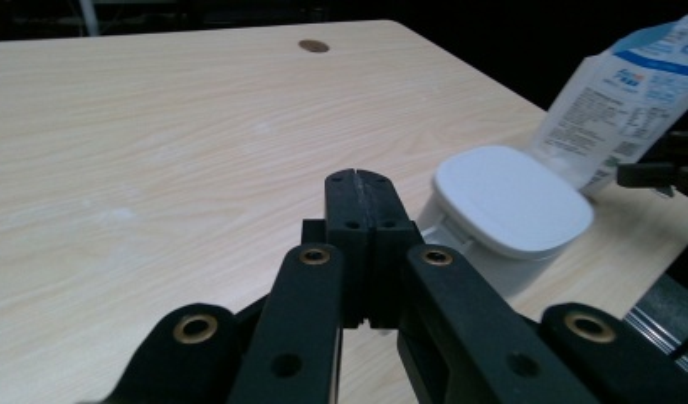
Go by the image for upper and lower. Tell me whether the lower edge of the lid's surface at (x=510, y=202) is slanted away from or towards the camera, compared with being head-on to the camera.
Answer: Towards the camera.
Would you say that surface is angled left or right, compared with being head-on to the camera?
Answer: Right.
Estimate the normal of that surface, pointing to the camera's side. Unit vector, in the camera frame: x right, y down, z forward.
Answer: [0.23, -0.69, -0.68]
